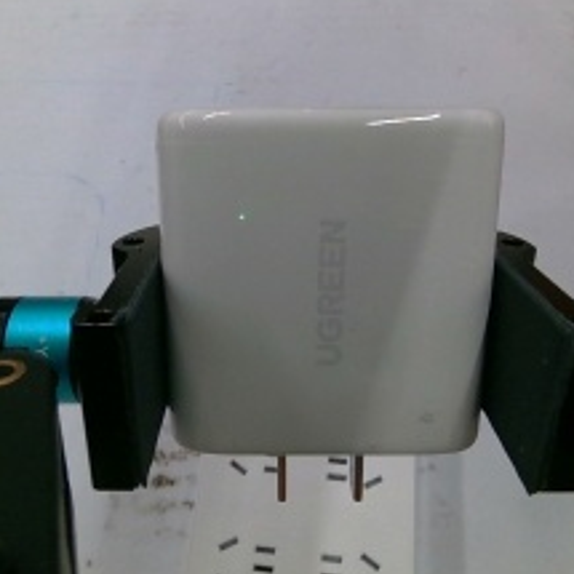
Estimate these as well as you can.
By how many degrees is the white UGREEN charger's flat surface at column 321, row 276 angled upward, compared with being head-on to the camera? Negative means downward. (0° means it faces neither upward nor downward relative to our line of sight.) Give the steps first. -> Normal (right, down, forward): x=0.00, y=0.27, z=-0.96
Result: -15
